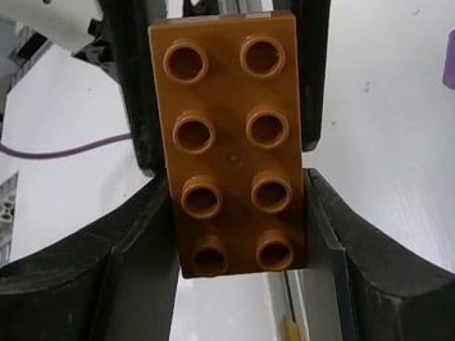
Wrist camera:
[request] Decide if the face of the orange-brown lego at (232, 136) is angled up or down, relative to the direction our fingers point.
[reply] Up
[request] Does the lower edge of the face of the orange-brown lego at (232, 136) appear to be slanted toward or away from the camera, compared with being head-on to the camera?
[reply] Away
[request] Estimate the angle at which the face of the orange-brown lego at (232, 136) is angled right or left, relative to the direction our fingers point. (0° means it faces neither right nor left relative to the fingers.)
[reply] Right by 4°
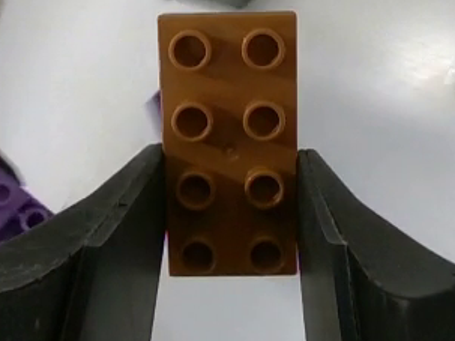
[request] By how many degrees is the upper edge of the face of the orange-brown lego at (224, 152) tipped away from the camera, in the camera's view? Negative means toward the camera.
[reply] -12
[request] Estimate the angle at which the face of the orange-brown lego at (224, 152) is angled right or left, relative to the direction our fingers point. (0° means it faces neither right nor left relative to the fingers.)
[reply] Left by 4°
